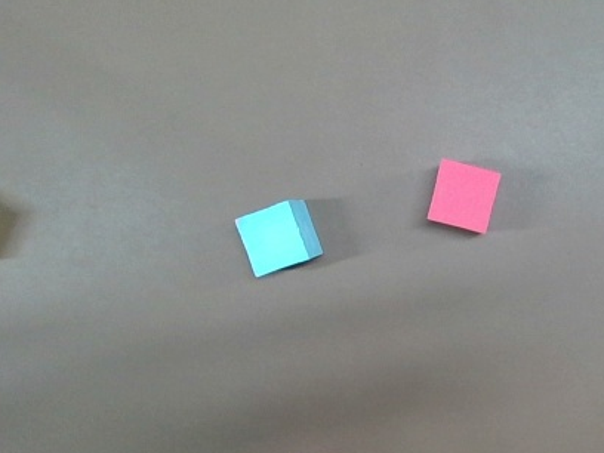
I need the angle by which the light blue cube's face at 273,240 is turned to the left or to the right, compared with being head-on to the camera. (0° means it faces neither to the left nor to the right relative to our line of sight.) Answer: to the left by 23°
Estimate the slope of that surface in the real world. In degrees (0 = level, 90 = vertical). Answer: 4°
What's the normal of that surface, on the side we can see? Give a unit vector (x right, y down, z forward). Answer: (-0.34, 0.10, -0.93)
